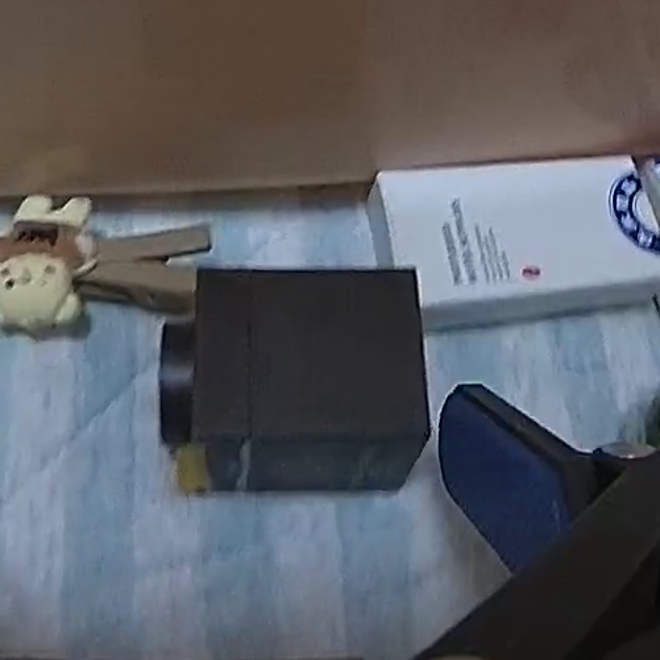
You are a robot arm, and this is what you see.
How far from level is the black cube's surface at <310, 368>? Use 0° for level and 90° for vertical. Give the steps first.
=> Normal (right, down, forward): x=0.13, y=-0.41, z=-0.90
Up: x=0.19, y=-0.43, z=-0.88
Result: 4°
